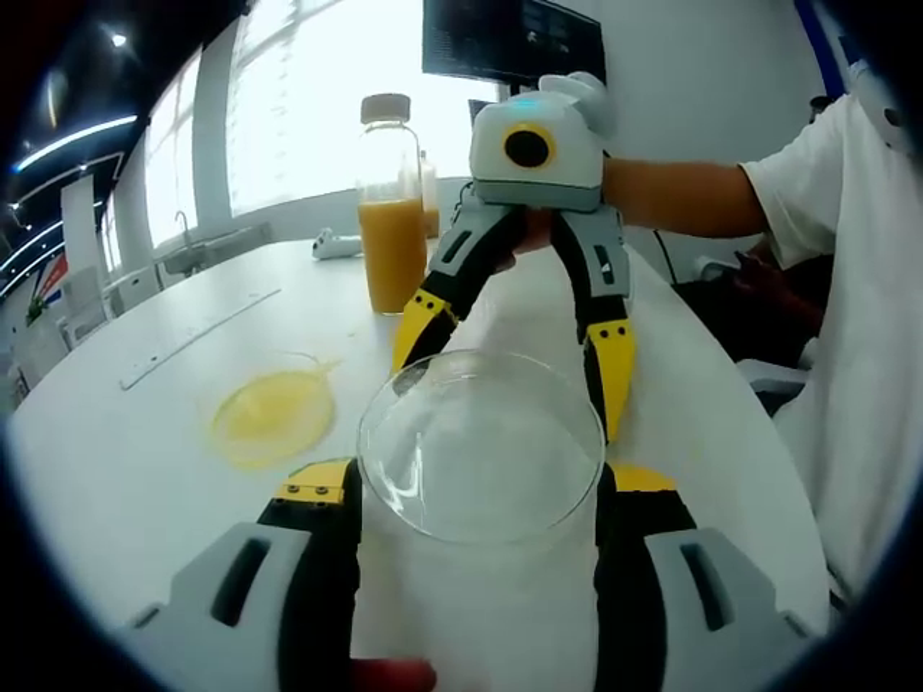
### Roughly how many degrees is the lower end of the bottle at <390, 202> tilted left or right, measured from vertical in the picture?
4° right

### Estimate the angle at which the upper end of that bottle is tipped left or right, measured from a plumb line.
1° right

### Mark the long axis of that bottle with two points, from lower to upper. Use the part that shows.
<402, 312> and <386, 92>

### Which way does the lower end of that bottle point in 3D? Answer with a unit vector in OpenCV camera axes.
[0.05, 0.88, 0.47]

